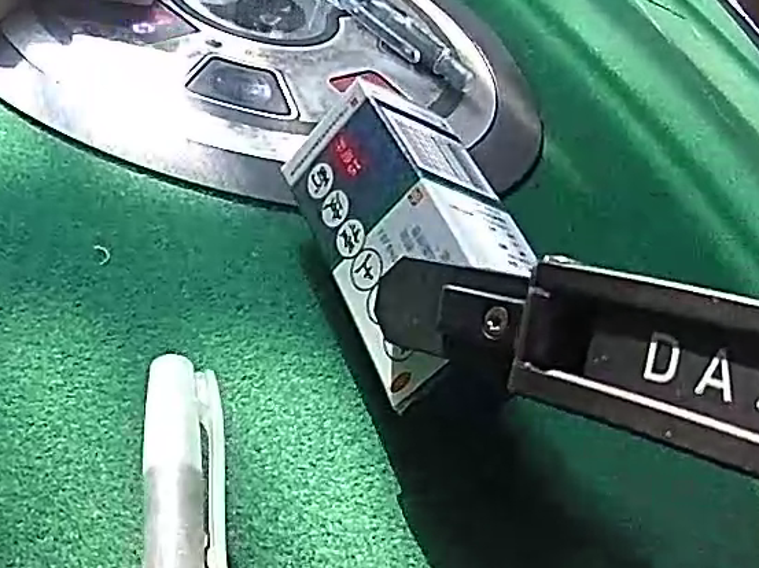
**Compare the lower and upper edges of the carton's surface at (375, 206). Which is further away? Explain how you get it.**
Normal (right, down, forward): x=-0.67, y=-0.17, z=-0.73
Result: upper

